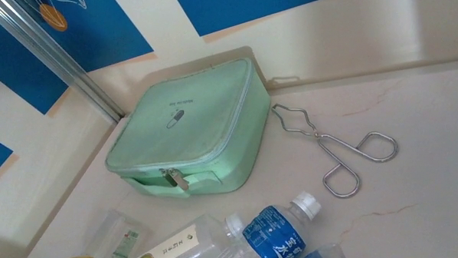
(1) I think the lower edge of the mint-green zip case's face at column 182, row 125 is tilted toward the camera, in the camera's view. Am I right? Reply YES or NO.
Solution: YES
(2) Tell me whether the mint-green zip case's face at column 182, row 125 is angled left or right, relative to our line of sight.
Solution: left
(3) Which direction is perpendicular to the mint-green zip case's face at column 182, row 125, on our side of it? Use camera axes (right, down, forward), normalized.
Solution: x=-0.48, y=-0.65, z=-0.59
